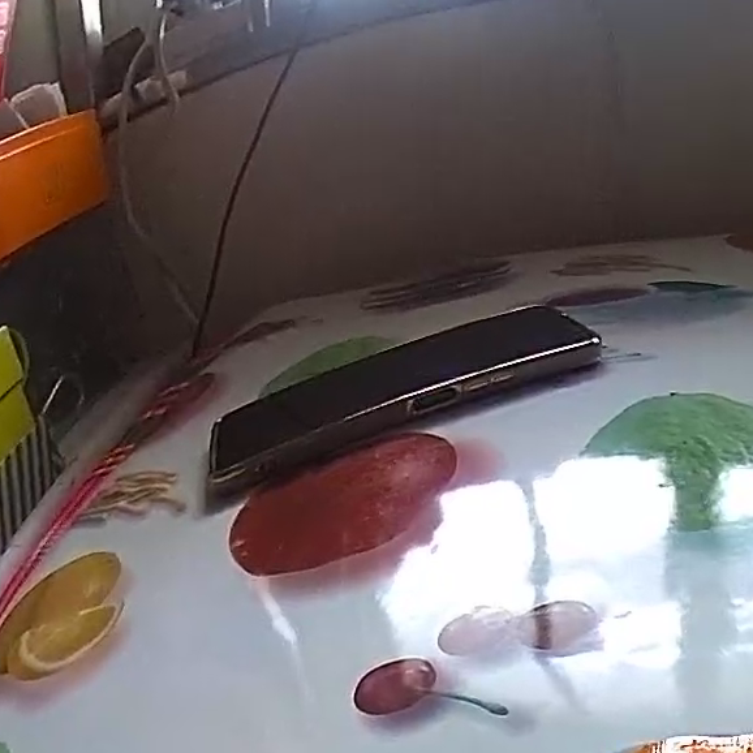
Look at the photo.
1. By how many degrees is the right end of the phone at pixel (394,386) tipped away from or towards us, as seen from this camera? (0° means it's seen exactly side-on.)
7° away
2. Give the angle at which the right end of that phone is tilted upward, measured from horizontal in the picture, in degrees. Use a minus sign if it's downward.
21
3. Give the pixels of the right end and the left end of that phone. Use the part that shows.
(598,322) and (199,474)
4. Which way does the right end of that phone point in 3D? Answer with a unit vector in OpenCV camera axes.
(0.94, -0.32, 0.09)
